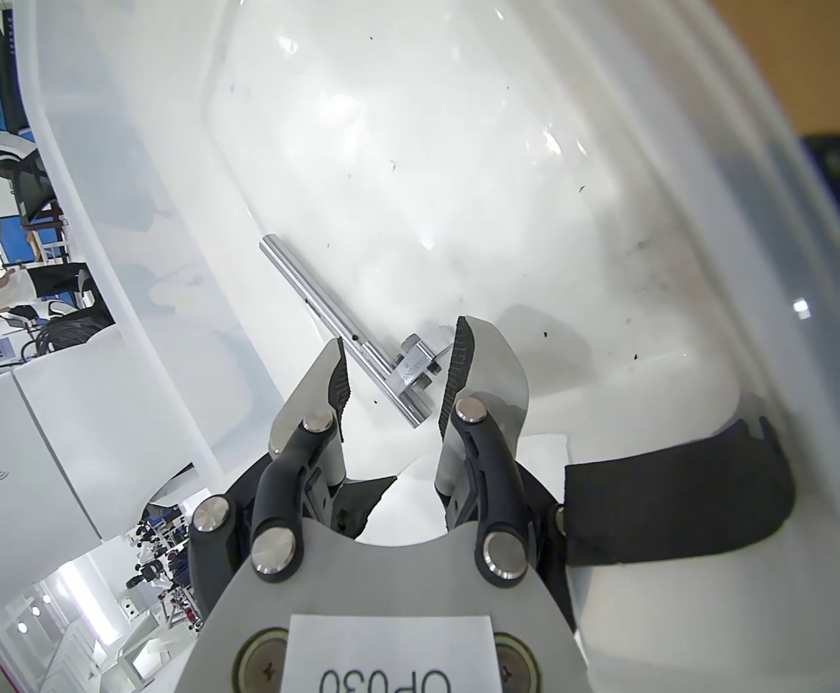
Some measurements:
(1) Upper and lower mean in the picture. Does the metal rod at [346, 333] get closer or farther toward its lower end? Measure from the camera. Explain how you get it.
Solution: Ends: lower [421, 422]; upper [264, 236]
Axis, upper to lower (right, down, forward): (0.66, 0.73, -0.17)
Result: closer
